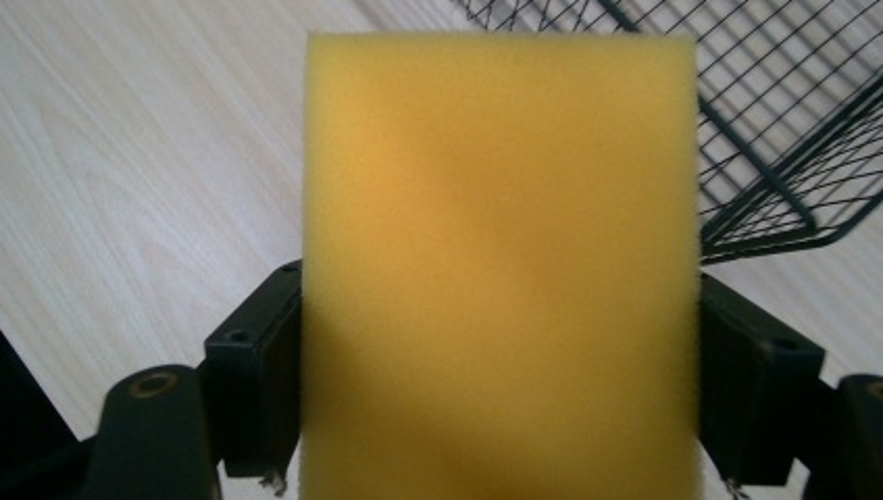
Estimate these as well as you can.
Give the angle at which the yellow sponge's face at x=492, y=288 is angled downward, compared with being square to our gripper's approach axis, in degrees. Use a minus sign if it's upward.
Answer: -18
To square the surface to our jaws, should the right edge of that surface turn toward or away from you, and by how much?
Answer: 0°
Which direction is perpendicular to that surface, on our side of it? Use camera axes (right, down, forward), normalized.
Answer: x=0.00, y=0.01, z=-1.00
